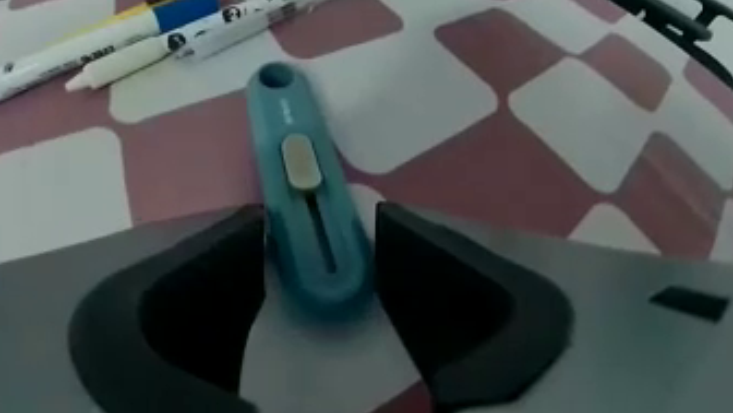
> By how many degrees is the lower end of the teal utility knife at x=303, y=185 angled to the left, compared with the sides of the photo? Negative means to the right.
-14
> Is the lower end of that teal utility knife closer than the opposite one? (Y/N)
Y
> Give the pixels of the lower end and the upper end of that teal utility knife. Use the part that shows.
x=338, y=317 and x=275, y=63
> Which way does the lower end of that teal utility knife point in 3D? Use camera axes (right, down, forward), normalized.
(0.32, 0.90, -0.28)
